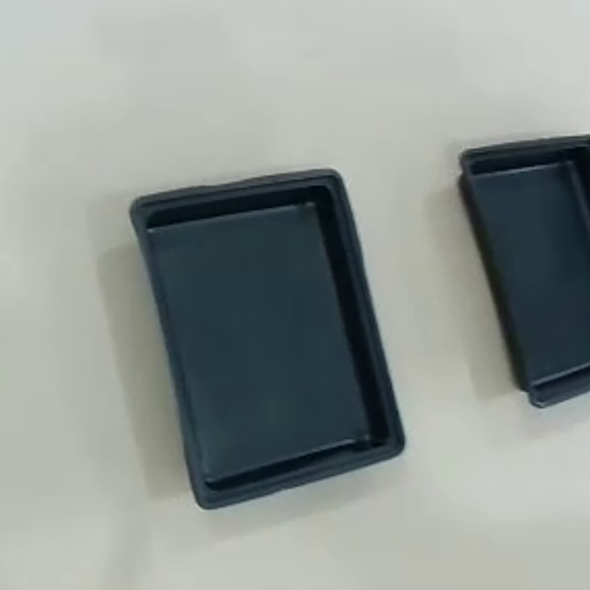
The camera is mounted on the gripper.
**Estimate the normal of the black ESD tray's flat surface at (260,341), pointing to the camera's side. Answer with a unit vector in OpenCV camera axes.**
x=0.30, y=-0.18, z=-0.94

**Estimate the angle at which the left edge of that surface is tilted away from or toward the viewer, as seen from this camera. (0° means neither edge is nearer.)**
15° toward.

